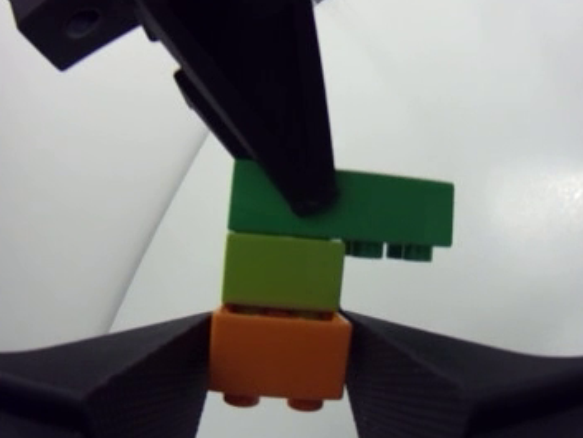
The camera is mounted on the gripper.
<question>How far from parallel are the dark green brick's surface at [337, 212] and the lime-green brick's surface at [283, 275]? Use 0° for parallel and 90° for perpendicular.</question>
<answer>1°</answer>
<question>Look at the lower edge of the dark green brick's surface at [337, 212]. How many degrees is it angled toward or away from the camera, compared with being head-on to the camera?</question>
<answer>7° toward</answer>
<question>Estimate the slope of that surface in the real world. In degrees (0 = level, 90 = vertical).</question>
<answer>56°</answer>
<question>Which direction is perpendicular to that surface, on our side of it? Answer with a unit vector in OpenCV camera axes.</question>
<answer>x=0.05, y=-0.09, z=-0.99</answer>
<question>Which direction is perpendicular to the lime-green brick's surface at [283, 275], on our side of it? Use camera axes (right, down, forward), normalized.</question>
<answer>x=0.05, y=-0.07, z=-1.00</answer>
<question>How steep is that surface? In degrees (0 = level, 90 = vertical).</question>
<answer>56°</answer>
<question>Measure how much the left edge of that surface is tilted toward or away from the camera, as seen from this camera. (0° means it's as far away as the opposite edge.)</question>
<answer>2° toward</answer>
